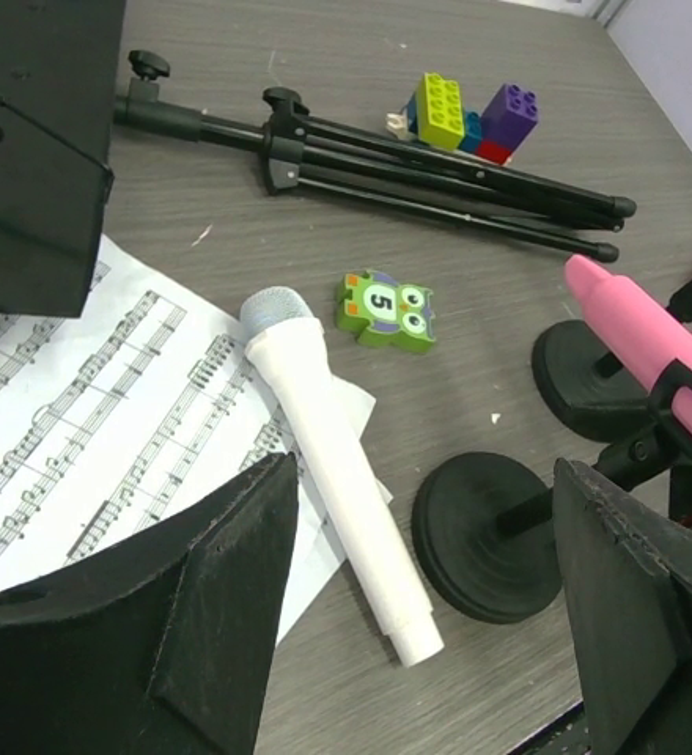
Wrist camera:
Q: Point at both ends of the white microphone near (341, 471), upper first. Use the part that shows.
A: (258, 292) and (427, 657)
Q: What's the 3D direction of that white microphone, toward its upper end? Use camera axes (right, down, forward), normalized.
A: [-0.41, -0.87, 0.26]
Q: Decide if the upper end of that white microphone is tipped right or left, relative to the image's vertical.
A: left
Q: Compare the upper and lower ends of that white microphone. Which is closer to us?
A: lower
